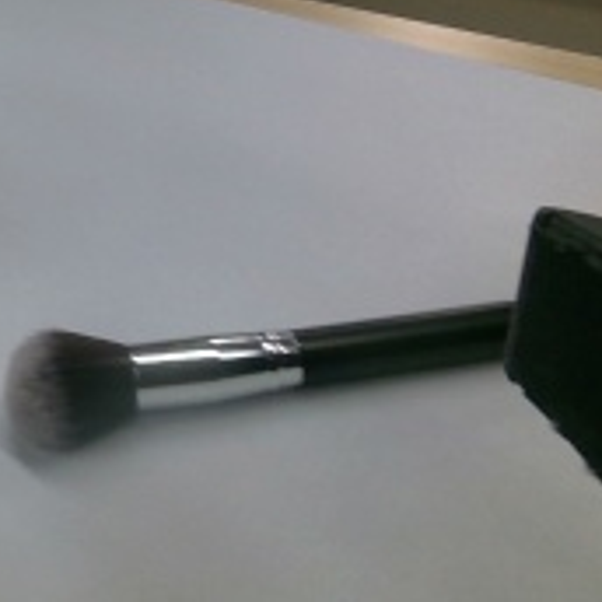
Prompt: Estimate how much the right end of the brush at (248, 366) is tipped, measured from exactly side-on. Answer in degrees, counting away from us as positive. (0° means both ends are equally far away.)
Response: 20

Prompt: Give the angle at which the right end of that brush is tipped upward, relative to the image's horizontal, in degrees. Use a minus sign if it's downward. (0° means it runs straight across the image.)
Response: 8

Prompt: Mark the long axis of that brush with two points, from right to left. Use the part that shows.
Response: (519, 327) and (7, 399)

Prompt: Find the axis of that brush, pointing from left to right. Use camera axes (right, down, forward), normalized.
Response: x=0.91, y=-0.14, z=0.39

